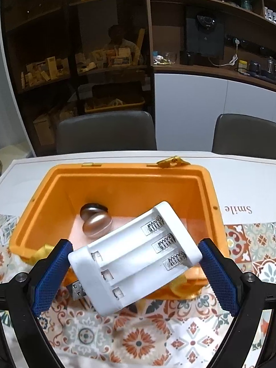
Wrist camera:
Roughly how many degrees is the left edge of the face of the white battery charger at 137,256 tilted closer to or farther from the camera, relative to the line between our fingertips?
0 degrees
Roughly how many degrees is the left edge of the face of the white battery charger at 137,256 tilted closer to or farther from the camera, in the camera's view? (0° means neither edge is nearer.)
Closer by 1 degree
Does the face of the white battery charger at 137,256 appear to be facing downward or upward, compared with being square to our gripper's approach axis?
Up
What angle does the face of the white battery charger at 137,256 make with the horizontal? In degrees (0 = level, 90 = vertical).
18 degrees
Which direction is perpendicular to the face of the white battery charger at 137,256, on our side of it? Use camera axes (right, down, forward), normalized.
(0.03, -0.50, -0.87)
